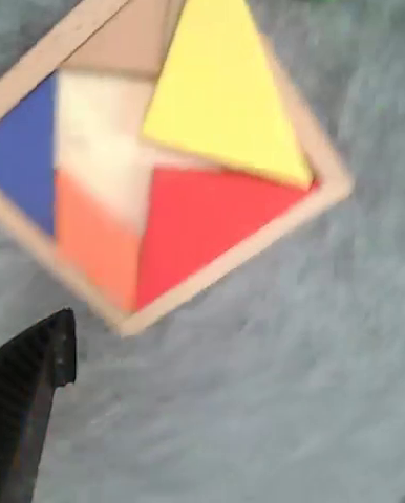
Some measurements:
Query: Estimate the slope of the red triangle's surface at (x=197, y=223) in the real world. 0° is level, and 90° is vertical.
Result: 3°
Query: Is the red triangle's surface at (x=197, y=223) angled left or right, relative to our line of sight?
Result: right
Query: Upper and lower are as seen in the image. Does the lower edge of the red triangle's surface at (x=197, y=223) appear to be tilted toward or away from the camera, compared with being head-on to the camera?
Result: away from the camera
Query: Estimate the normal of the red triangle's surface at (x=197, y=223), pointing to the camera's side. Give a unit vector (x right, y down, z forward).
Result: [0.23, 0.47, -0.85]
